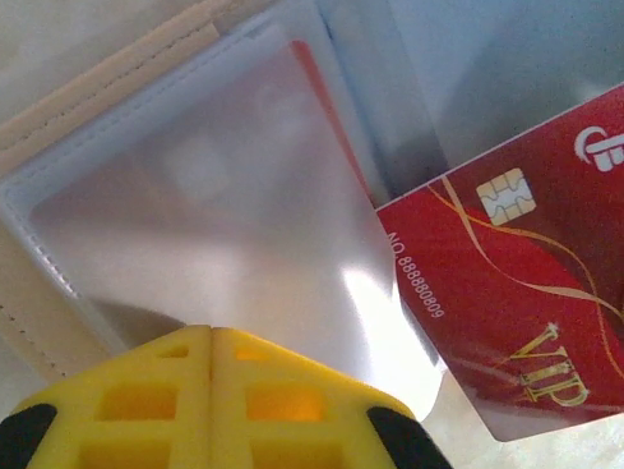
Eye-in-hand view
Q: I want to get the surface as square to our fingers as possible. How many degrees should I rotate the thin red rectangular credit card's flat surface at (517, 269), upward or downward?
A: Turn it upward by 3 degrees
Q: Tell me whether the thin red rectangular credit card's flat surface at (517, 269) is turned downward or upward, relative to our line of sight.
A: Downward
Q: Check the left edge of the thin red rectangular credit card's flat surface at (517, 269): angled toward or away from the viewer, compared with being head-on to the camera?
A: Toward the viewer
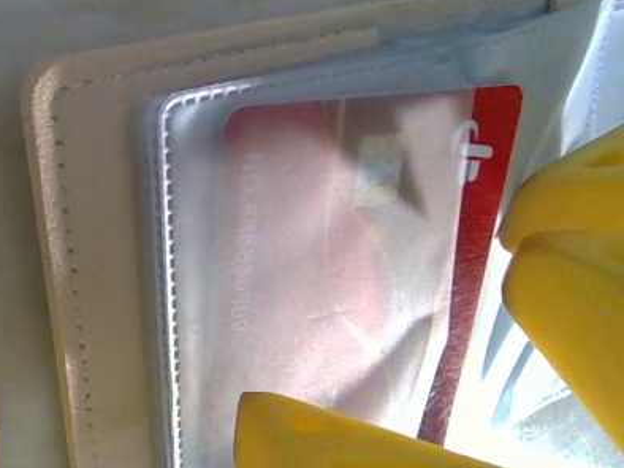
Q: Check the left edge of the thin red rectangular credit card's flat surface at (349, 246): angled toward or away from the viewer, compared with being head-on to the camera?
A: Toward the viewer
